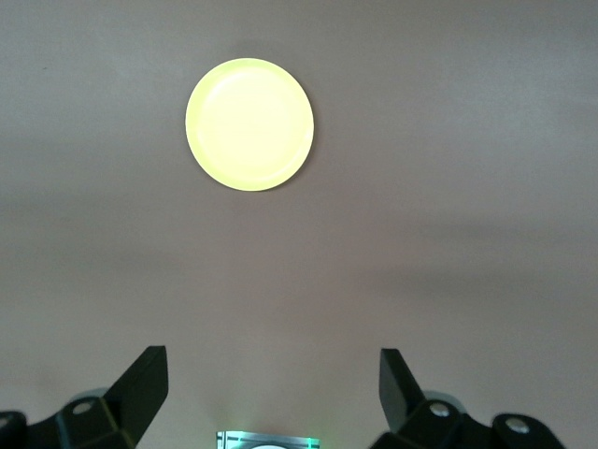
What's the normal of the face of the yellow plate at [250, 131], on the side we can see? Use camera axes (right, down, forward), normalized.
[-0.03, 0.25, -0.97]

